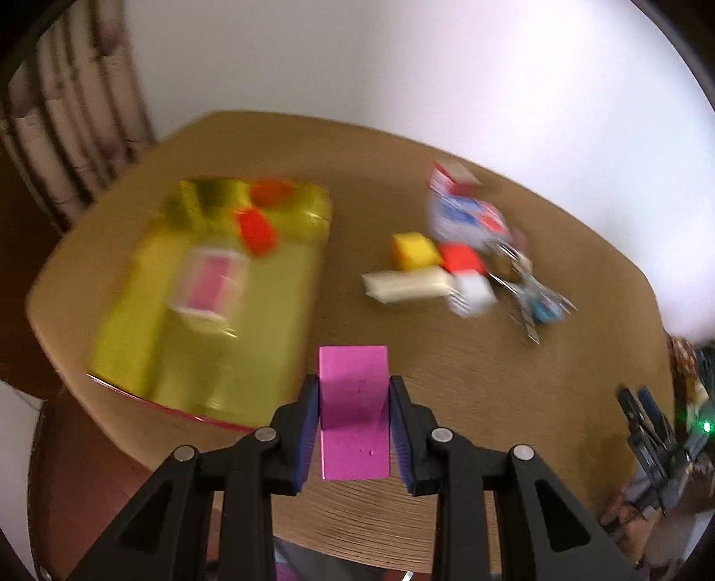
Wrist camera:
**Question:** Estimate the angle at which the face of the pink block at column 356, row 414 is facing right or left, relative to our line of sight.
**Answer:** 2 degrees right

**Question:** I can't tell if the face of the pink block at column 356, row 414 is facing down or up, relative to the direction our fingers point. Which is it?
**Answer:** up

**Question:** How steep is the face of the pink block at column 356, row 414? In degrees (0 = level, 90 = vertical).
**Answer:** 12 degrees

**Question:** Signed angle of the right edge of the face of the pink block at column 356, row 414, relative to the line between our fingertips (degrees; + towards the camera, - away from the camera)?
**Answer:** -1

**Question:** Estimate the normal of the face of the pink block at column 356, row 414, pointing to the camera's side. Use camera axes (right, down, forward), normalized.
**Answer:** x=0.04, y=-0.36, z=-0.93

